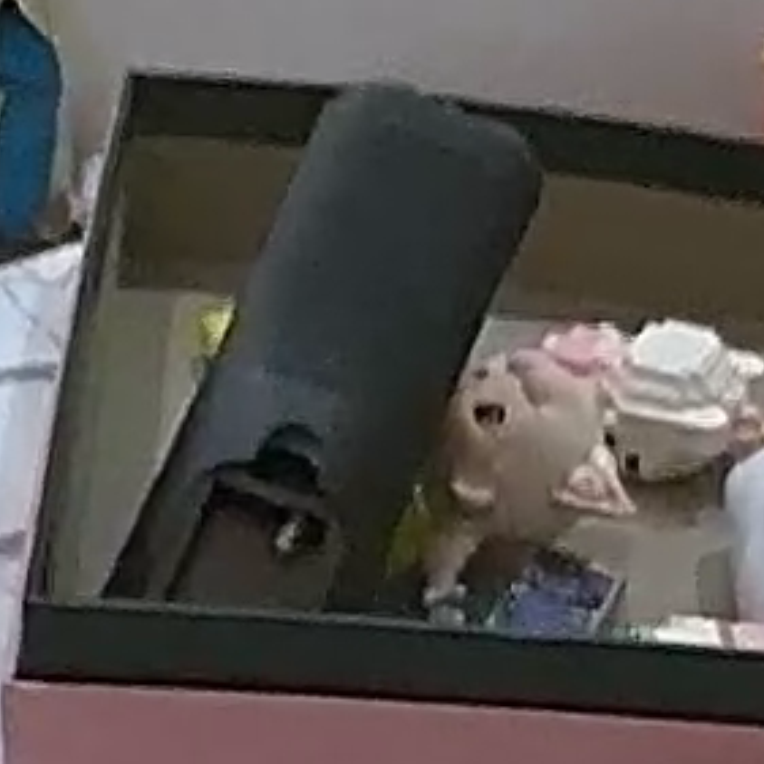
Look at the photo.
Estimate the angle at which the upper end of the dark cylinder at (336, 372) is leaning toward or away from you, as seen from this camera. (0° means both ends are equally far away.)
away from me by 26 degrees
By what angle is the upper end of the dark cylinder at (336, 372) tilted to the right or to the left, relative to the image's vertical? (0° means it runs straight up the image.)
to the right by 23 degrees
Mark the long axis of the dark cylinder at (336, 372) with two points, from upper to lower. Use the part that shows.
(454, 103) and (220, 644)
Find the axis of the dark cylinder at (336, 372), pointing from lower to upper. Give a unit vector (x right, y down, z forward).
x=0.35, y=-0.83, z=0.43
